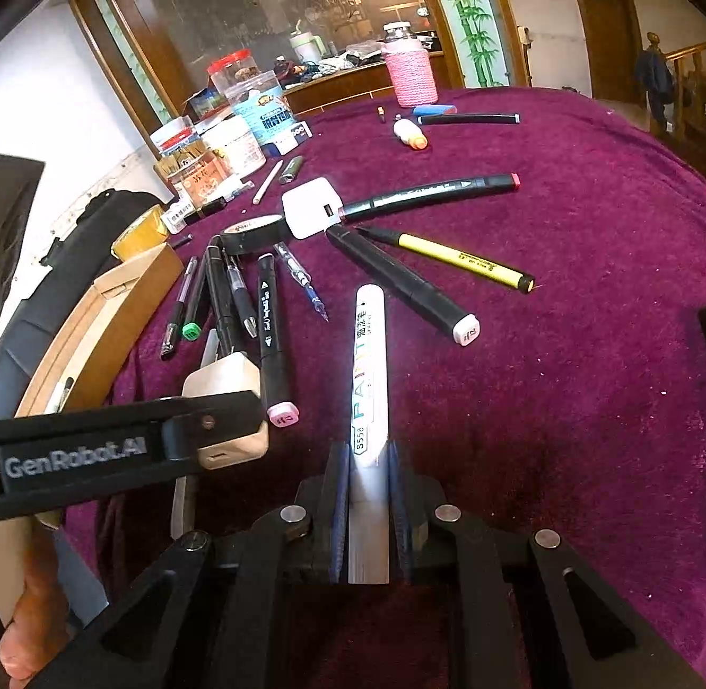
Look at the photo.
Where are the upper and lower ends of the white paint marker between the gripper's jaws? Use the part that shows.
x=369, y=284 and x=369, y=583
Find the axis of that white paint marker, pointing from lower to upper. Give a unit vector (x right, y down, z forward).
(0.03, -0.78, 0.63)
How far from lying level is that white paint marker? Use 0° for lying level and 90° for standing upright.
0°
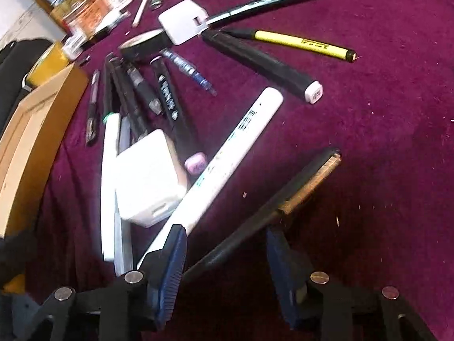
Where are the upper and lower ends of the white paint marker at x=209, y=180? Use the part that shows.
x=279, y=92 and x=140, y=269
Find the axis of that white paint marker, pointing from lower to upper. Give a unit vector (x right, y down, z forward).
(0.61, -0.78, 0.15)
